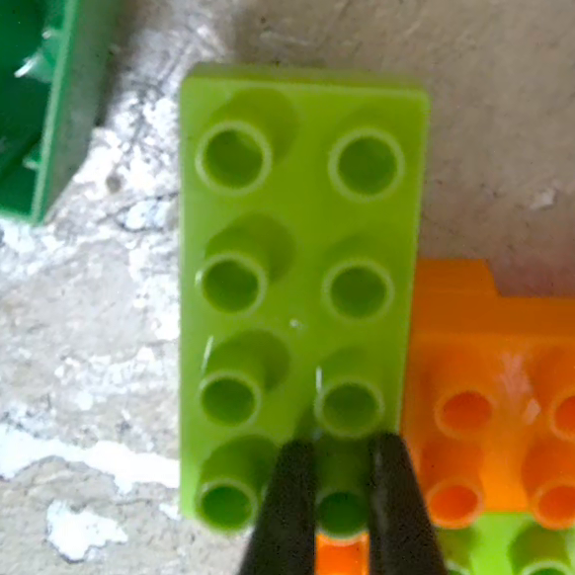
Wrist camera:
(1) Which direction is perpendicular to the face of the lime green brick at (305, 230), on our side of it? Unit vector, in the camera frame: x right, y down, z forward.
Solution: (-0.06, 0.46, -0.89)
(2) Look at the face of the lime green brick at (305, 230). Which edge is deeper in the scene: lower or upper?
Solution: The lower edge
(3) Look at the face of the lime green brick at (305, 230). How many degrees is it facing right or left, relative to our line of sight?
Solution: Left by 2 degrees
